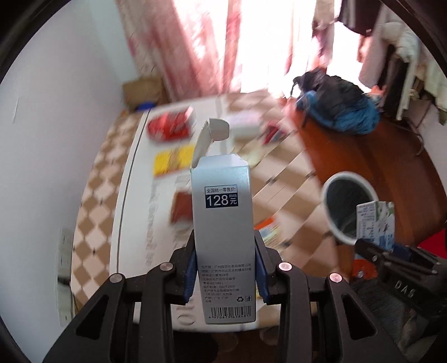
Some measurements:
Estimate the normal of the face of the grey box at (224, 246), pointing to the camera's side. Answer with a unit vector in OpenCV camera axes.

[-0.06, -0.12, -0.99]

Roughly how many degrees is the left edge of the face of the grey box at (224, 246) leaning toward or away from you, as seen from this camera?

3° away from me

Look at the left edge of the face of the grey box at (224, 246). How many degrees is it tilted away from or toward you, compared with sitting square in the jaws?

4° away from me

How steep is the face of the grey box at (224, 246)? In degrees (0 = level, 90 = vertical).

24°

